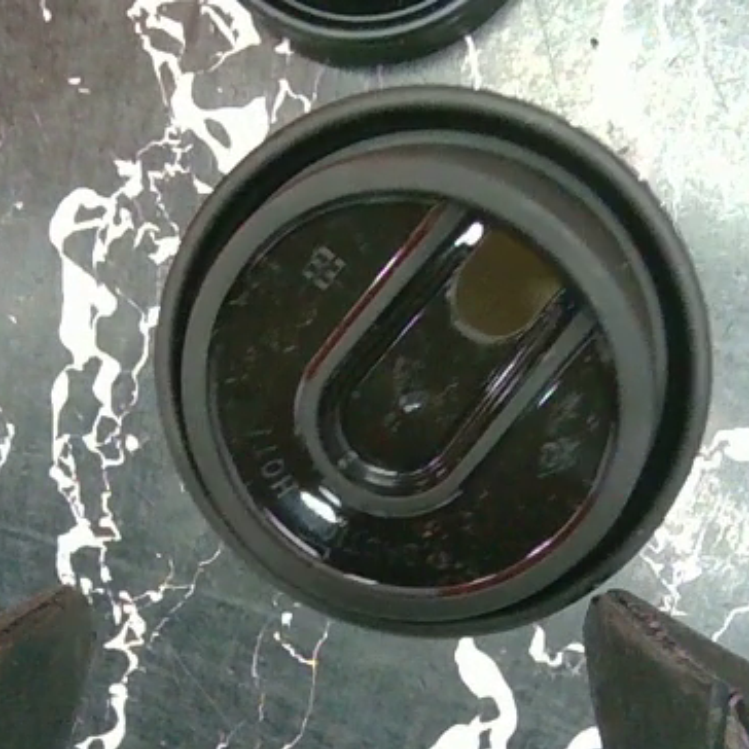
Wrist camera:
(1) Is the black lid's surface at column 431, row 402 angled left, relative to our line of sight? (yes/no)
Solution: Yes
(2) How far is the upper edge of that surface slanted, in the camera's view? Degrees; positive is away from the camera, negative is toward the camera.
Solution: -12
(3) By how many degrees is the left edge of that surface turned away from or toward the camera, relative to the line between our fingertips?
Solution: 13° away from the camera
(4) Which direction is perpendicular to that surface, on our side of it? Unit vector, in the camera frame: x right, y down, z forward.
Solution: (-0.21, 0.18, -0.96)
